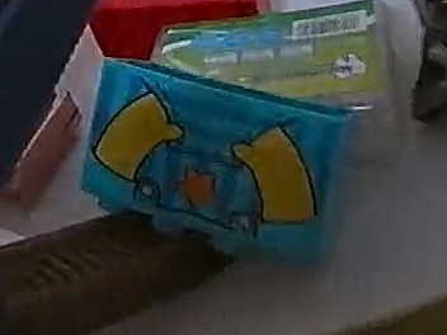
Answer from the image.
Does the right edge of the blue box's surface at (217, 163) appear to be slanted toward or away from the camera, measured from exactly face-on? Toward the camera
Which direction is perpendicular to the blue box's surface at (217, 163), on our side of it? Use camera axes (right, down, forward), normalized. [-0.30, 0.11, -0.95]
